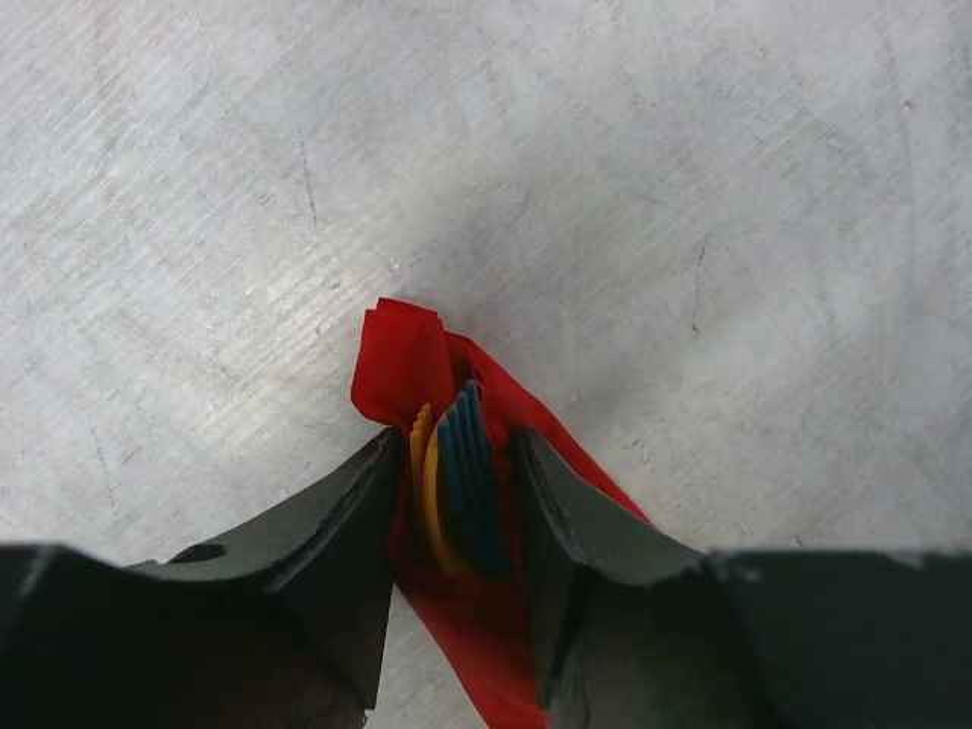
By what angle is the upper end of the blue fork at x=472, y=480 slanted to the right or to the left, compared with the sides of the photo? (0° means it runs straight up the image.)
left by 8°
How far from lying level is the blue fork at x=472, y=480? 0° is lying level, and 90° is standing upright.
9°
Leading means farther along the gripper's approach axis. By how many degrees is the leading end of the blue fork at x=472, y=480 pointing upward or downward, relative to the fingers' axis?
up by 40°
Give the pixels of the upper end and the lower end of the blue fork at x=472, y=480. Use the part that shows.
x=459, y=382 and x=486, y=582
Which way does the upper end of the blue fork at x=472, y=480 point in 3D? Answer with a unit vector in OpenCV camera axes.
[-0.14, -0.99, 0.00]
